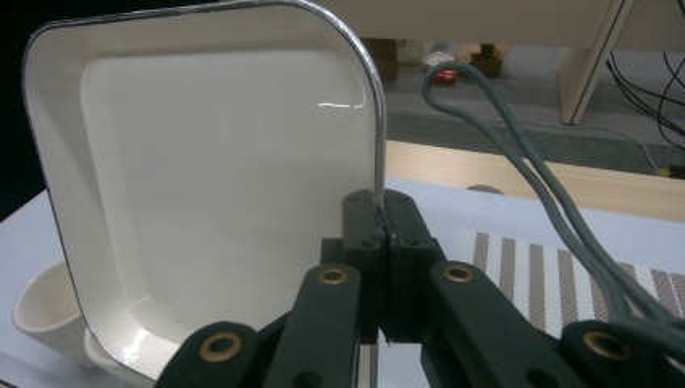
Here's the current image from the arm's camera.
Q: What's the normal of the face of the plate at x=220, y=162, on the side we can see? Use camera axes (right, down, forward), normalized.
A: (-0.27, 0.20, -0.94)
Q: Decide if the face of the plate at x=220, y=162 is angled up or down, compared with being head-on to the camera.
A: down
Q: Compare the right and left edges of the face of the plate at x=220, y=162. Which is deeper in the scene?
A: left
